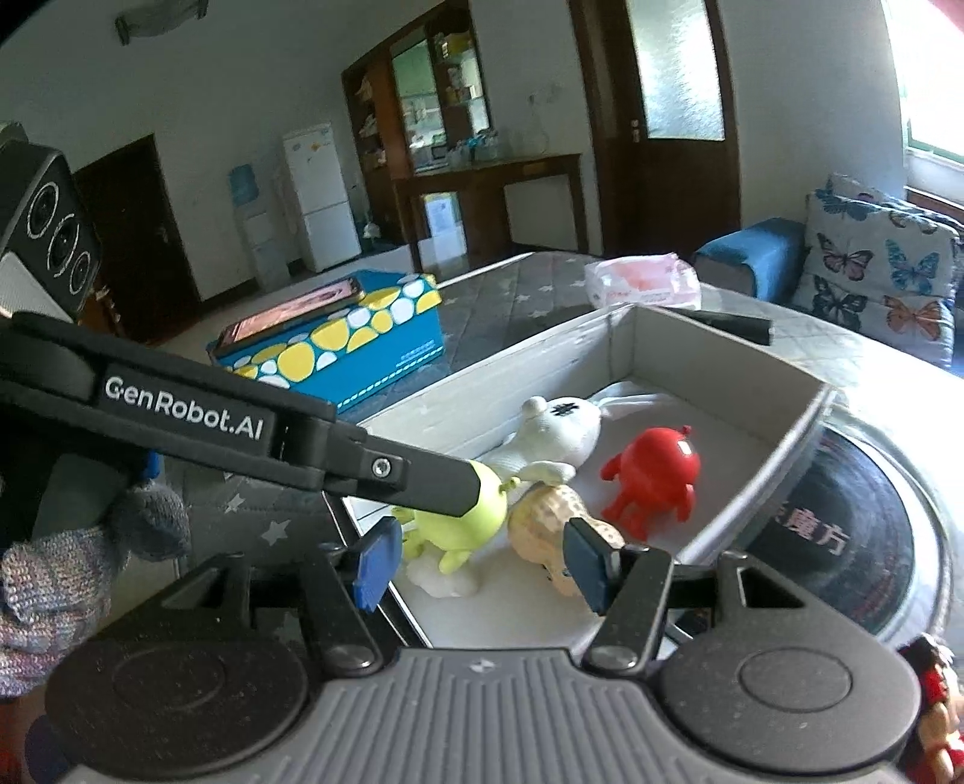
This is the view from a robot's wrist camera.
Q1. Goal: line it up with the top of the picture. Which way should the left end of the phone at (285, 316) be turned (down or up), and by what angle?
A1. Turn it 22 deg up.

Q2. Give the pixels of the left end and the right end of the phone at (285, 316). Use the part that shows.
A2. (211, 349) and (362, 287)

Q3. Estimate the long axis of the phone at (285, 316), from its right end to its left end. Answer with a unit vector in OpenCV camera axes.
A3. [-0.91, 0.35, -0.23]

